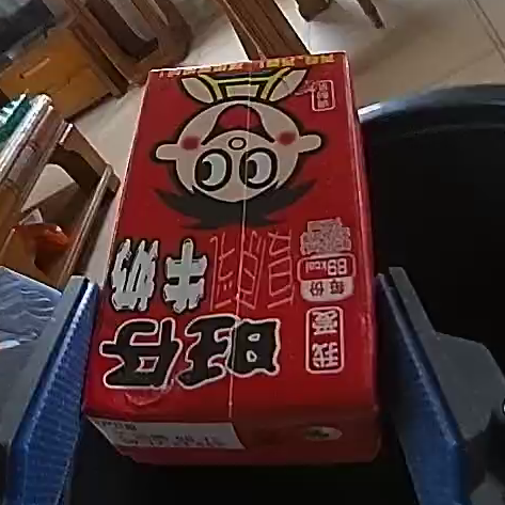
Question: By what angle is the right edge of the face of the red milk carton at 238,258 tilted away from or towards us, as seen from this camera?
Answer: 13 degrees towards us

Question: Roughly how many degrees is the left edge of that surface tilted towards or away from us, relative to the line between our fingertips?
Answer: 11 degrees away from us

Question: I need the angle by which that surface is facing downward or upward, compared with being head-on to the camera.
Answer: 29 degrees upward

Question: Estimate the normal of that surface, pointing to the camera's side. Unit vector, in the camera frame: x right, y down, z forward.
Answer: x=-0.17, y=-0.49, z=-0.86

